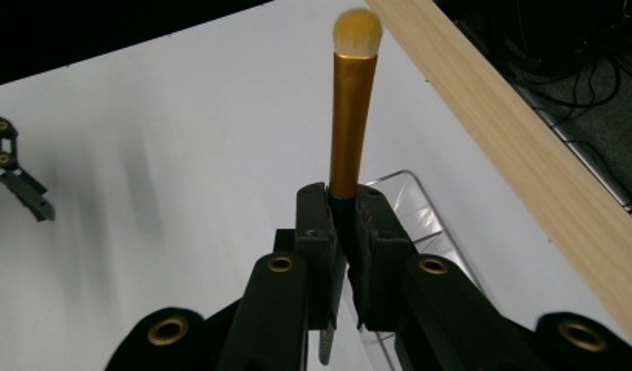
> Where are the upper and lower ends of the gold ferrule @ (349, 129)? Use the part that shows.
(356, 55) and (341, 198)
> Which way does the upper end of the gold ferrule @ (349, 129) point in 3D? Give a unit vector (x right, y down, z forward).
(0.03, -0.76, -0.65)
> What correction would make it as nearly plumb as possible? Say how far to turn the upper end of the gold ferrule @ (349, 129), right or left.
turn it 2 degrees right
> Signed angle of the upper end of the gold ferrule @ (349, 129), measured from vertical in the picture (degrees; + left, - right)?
-6
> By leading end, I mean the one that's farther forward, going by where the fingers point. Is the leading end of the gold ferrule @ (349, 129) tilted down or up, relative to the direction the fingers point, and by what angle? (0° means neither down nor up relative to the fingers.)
67 degrees down
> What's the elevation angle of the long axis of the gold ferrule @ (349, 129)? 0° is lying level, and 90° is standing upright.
66 degrees
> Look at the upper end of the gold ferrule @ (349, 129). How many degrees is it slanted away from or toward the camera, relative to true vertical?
24 degrees away from the camera
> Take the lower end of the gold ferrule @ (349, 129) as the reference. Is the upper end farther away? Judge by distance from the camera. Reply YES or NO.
NO
